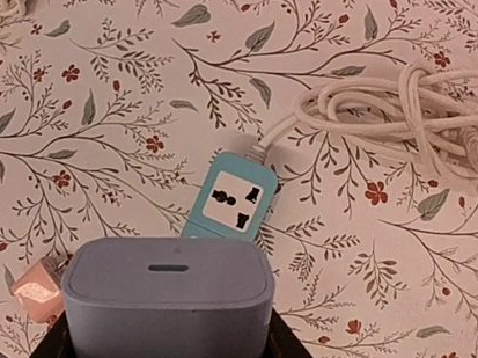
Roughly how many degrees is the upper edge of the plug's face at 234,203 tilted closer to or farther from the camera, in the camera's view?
0°
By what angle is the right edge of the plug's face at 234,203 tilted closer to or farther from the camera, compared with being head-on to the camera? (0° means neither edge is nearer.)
4° closer to the camera
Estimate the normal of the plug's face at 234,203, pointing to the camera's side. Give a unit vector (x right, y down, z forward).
(-0.06, -0.06, -1.00)
